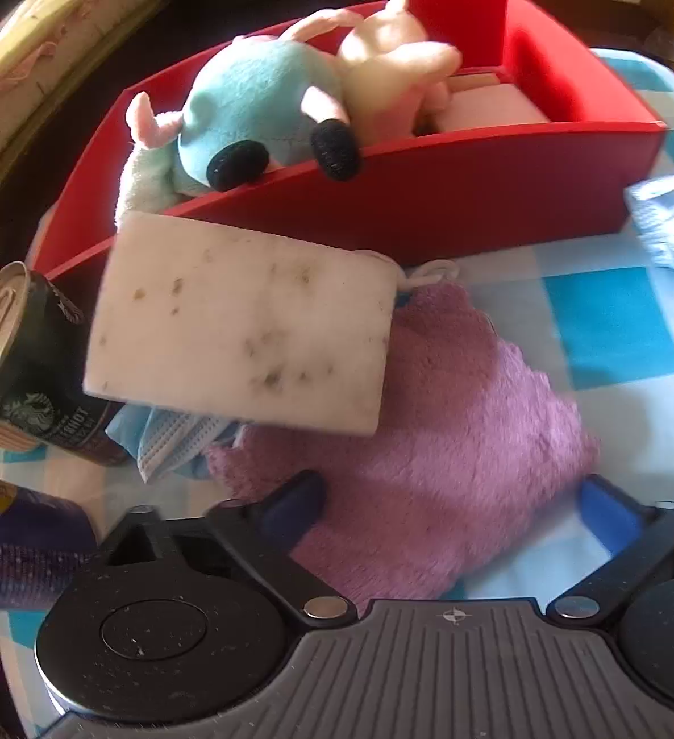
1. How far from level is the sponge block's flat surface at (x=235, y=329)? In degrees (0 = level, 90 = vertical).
37 deg
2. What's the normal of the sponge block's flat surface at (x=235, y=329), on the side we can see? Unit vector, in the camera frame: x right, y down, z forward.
[0.29, -0.05, -0.96]
